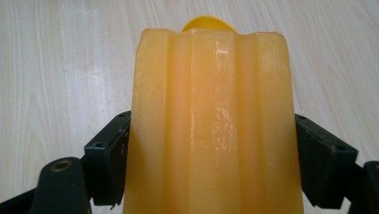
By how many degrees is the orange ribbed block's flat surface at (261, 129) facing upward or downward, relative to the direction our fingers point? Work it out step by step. Normal (right, down, forward): x=-0.02, y=-0.17, z=-0.98
Fingers: x=-0.01, y=-0.31, z=0.95
Result: upward by 28 degrees
